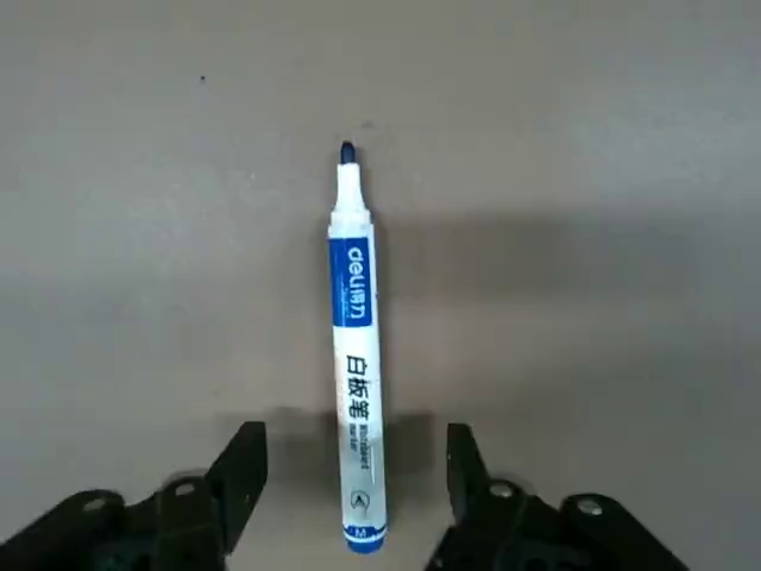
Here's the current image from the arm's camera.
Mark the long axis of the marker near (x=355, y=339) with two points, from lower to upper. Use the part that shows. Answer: (x=365, y=553) and (x=345, y=142)
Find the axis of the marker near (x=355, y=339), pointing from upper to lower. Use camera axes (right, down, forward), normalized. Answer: [0.04, 1.00, 0.09]
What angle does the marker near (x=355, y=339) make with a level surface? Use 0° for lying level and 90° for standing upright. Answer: 1°
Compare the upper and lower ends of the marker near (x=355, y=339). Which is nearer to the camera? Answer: upper
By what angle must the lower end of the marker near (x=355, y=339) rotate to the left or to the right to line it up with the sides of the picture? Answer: turn it left by 3°
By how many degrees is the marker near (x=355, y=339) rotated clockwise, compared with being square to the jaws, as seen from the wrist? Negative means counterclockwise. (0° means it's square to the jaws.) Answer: -2
